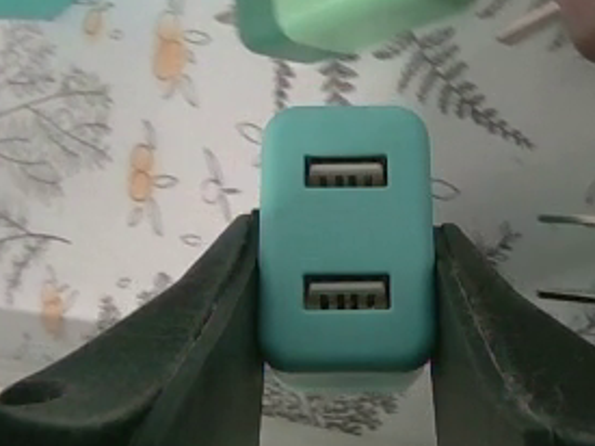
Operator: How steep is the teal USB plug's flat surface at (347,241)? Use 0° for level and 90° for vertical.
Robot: 41 deg
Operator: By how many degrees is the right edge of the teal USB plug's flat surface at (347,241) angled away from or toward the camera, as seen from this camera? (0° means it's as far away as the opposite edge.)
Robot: 1 deg toward the camera
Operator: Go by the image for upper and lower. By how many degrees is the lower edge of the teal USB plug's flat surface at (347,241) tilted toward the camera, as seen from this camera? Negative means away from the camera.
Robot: 9
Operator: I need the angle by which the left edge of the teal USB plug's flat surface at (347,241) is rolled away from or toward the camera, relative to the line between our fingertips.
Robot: 0 deg
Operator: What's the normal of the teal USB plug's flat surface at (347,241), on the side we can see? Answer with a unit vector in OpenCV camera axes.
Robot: x=-0.08, y=-0.18, z=-0.98
